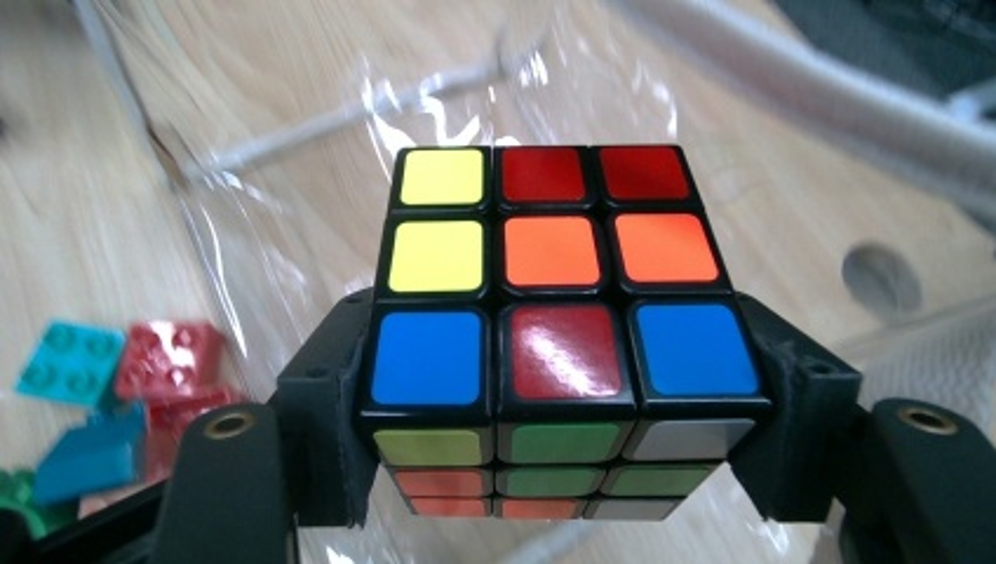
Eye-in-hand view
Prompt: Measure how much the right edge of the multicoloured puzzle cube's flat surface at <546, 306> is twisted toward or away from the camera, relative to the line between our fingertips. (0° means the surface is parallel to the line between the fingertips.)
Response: 1 degree toward the camera

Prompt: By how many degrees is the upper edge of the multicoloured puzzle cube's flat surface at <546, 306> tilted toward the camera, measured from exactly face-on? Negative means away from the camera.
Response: -32

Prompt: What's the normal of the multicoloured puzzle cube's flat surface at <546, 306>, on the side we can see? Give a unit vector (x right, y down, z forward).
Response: x=-0.01, y=-0.57, z=-0.82

